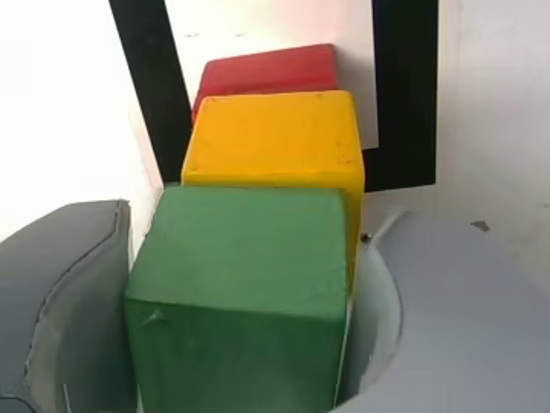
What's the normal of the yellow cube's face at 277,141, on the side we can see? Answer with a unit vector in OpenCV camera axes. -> (0.00, -0.79, -0.61)
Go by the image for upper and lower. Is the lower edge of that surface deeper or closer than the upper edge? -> closer
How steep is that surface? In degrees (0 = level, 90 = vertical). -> 87 degrees
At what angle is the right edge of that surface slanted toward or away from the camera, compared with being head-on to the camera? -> toward by 1 degree
